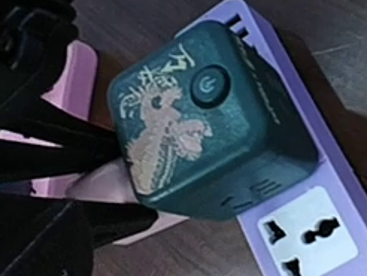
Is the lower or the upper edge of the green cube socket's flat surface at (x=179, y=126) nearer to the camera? The lower edge
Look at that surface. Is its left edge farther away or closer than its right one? Farther away
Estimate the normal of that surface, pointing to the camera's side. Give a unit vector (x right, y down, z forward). [-0.51, -0.16, -0.85]
